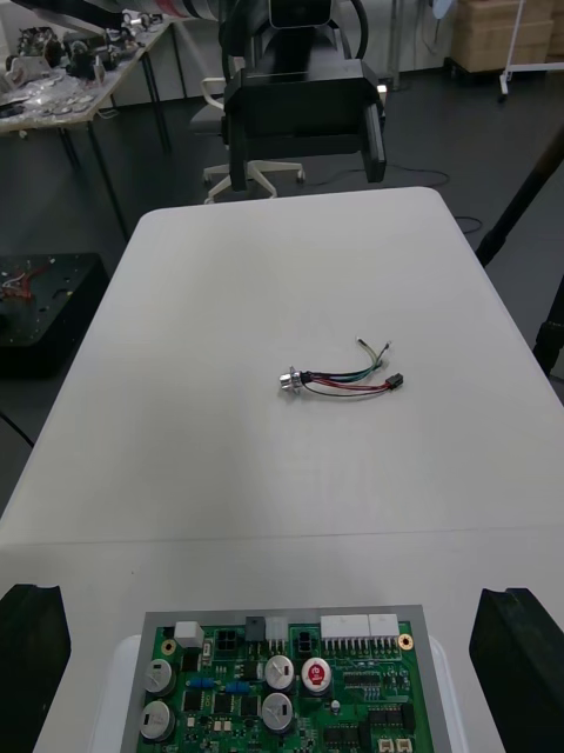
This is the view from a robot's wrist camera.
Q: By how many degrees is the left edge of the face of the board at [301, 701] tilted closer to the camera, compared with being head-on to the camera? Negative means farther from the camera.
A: -3
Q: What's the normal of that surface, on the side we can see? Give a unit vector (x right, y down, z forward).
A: x=-0.08, y=-0.68, z=-0.72
